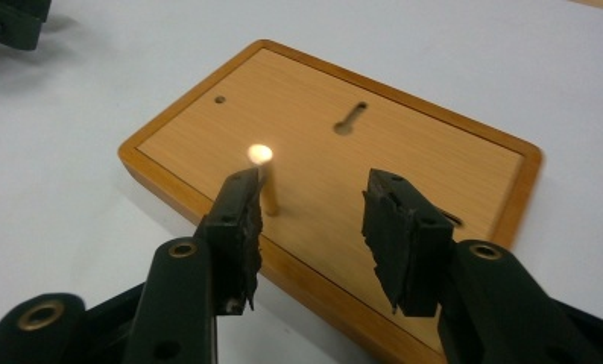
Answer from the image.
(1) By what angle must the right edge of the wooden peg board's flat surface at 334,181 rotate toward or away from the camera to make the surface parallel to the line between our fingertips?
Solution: turn it 2° away from the camera
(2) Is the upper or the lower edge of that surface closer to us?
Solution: lower
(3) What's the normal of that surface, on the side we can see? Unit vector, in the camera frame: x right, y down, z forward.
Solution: (0.02, -0.55, -0.83)
